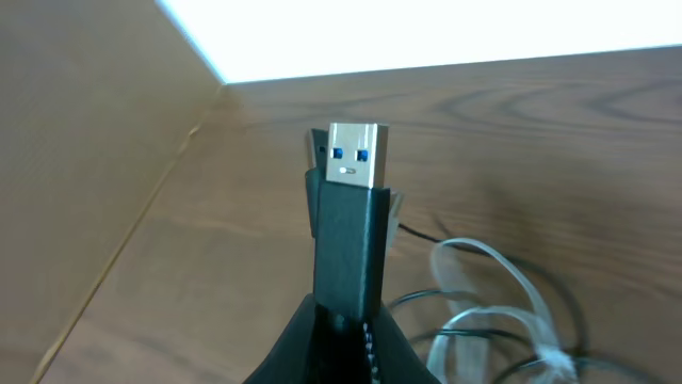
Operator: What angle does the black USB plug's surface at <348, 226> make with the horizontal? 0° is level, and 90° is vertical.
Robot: 29 deg
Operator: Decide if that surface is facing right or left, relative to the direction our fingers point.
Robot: Left
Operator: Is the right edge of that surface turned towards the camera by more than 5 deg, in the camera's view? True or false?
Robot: True
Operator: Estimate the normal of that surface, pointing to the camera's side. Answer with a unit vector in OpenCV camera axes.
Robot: x=-0.41, y=-0.06, z=-0.91
